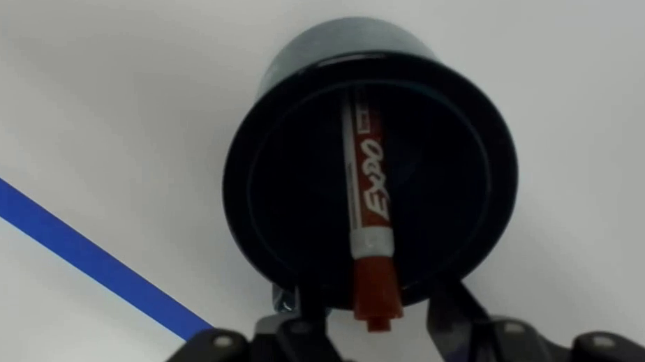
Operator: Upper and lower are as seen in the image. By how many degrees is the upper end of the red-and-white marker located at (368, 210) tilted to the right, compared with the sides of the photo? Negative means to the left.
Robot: -5
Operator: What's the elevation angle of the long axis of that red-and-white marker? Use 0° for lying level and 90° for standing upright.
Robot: 49 deg
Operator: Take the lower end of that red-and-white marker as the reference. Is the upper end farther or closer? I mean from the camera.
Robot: farther
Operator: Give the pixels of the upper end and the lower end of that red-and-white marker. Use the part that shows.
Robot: (357, 85) and (379, 331)
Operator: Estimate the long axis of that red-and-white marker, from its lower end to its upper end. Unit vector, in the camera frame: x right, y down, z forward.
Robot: (-0.07, -0.93, 0.37)
